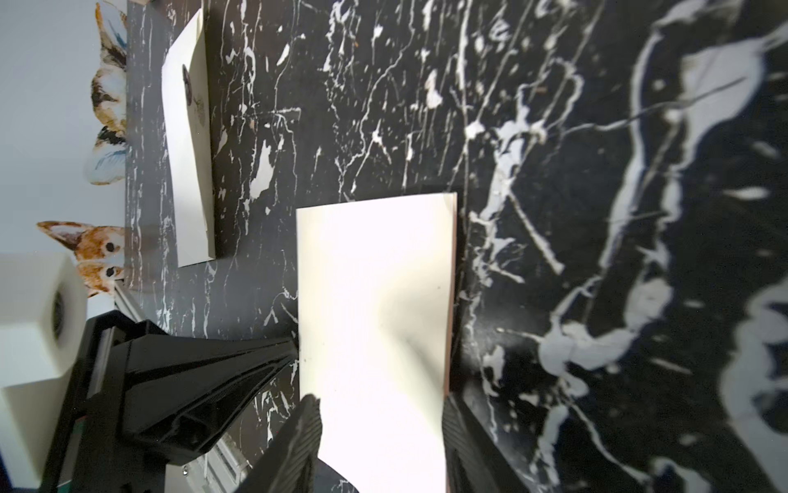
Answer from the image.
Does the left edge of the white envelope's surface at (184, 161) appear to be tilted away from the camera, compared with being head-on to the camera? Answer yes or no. Yes.
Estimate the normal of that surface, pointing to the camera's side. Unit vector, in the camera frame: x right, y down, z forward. (-0.62, 0.04, -0.78)
